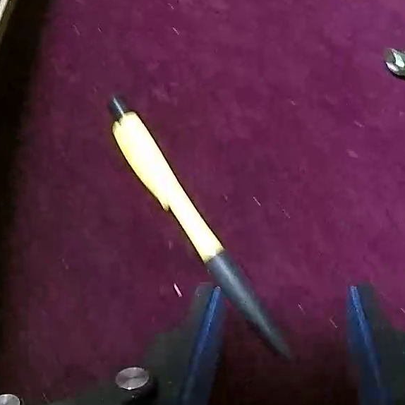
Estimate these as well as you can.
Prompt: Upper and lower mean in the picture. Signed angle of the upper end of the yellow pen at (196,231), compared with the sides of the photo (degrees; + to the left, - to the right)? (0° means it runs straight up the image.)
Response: 35

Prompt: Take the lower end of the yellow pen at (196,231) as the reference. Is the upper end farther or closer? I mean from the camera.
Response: farther

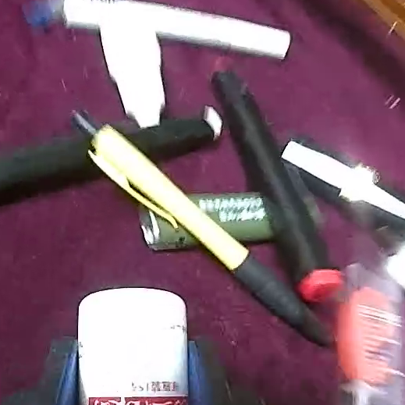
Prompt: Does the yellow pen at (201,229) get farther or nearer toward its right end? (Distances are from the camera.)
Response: farther

